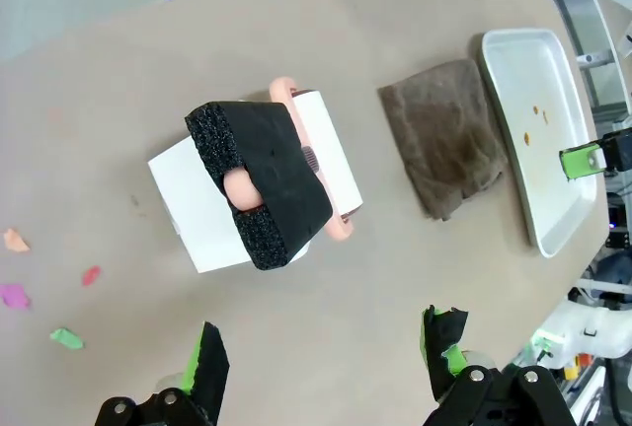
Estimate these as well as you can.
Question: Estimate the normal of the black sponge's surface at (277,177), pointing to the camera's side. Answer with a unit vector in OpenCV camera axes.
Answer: (0.87, -0.35, -0.35)

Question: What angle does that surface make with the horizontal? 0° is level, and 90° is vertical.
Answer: 46 degrees

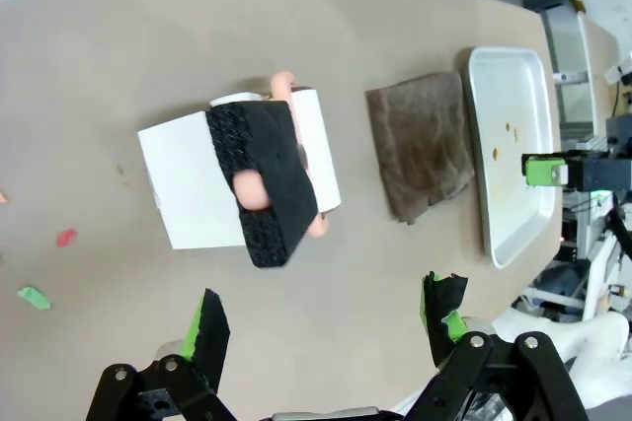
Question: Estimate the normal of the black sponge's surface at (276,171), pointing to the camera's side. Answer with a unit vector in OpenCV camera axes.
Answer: (0.95, -0.21, -0.24)

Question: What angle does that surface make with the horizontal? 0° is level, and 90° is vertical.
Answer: 46 degrees

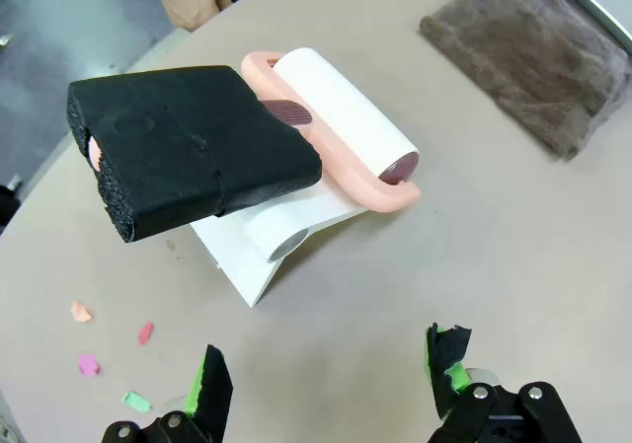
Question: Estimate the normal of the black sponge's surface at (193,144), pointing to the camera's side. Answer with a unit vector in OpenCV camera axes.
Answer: (0.47, -0.57, -0.68)

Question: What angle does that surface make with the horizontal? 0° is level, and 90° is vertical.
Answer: 45 degrees

